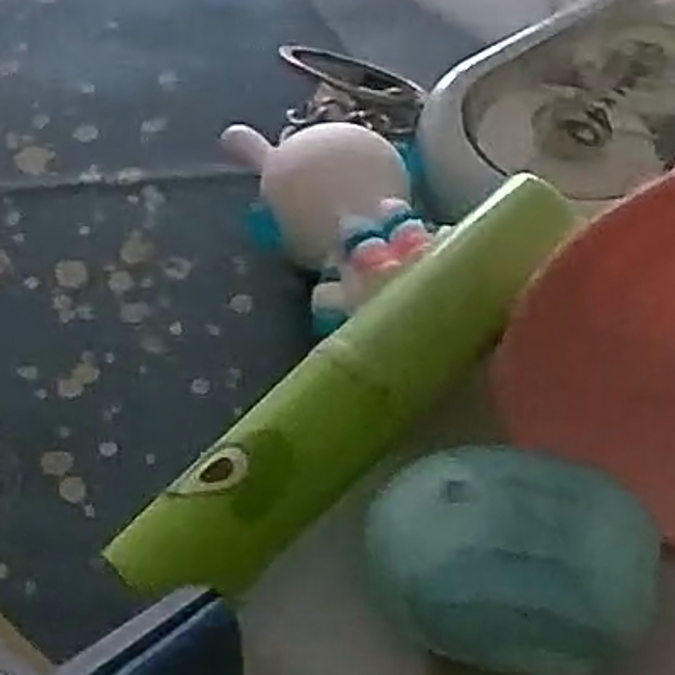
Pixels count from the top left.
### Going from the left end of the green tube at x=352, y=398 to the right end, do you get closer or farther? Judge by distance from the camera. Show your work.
Ends: right x=561, y=195; left x=148, y=604
Axis, left to right (right, down, forward): x=0.70, y=-0.67, z=0.25
Result: farther

